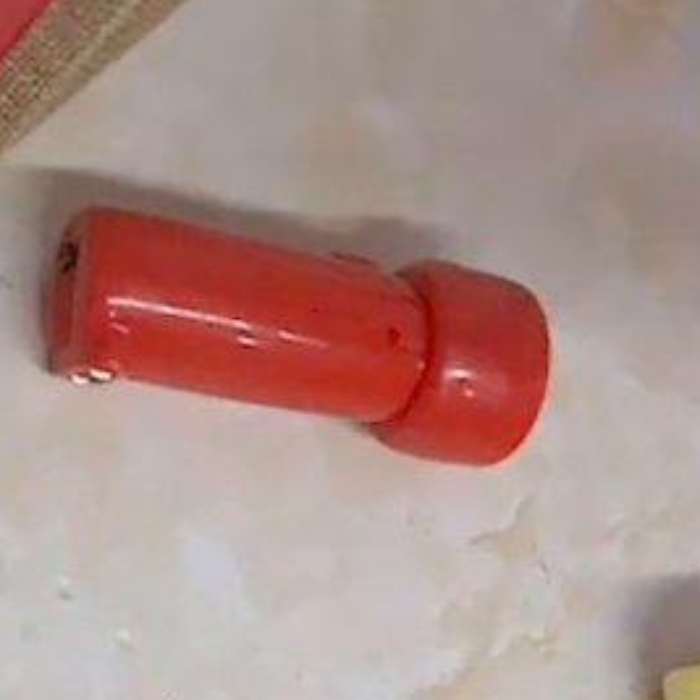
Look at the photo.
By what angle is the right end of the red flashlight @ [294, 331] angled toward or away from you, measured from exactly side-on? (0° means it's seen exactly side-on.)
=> 28 degrees away
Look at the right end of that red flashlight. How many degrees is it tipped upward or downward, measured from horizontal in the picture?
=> 14 degrees down
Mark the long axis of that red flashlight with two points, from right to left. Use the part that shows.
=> [543, 393] and [49, 269]
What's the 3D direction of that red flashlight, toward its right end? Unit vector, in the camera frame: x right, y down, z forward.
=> (0.85, 0.20, 0.49)
